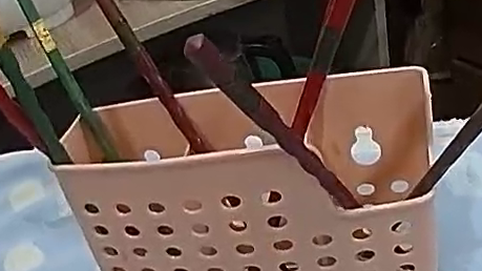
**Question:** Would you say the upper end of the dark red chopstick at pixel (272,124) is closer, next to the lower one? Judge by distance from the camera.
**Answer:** Yes.

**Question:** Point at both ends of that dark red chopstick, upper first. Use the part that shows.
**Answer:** (187,40) and (357,210)

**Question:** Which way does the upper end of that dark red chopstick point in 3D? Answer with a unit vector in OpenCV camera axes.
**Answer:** x=-0.52, y=-0.47, z=-0.71

